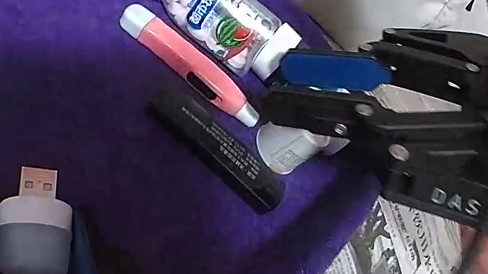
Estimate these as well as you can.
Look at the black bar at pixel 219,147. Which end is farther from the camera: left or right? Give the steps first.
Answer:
Ends: left 158,92; right 277,205
Axis, right to left (right, down, forward): x=-0.71, y=-0.66, z=-0.24
Result: right
